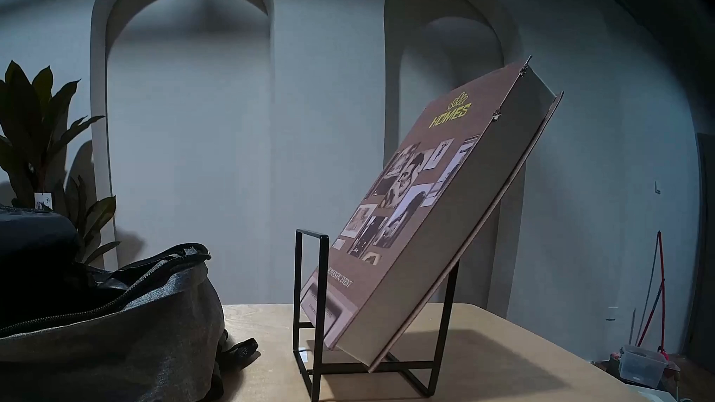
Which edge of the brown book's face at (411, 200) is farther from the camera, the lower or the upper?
The upper edge.
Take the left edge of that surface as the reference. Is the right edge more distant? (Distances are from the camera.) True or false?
False.
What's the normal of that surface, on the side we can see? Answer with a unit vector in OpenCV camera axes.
(-0.78, -0.58, -0.25)
